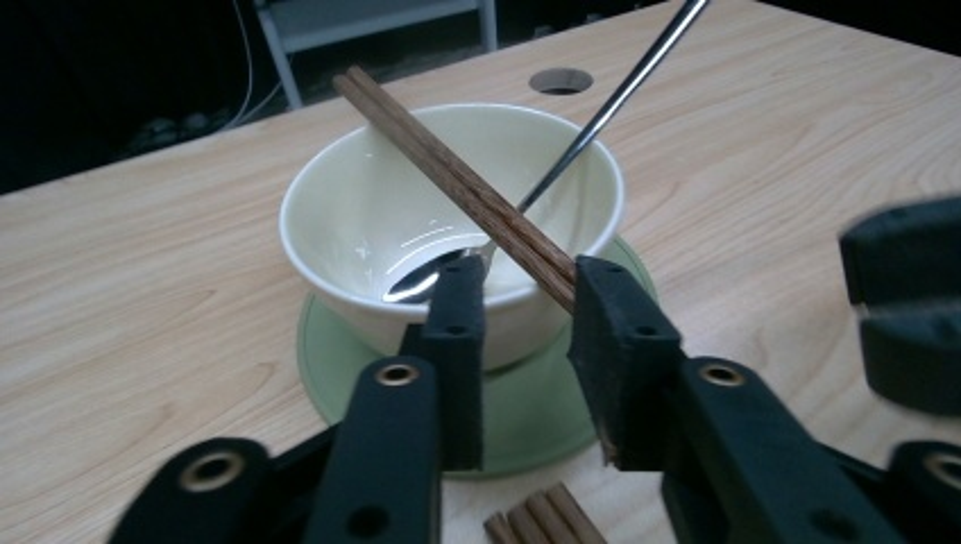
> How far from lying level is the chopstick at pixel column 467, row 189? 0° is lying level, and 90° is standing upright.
1 degree
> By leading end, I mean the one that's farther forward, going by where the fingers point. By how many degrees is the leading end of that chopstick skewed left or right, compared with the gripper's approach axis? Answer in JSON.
{"direction": "left", "degrees": 35}
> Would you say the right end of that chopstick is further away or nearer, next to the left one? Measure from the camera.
nearer
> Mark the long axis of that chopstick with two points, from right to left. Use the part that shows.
column 585, row 298 and column 340, row 71
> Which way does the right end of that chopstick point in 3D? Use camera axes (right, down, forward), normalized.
x=0.54, y=0.58, z=-0.61
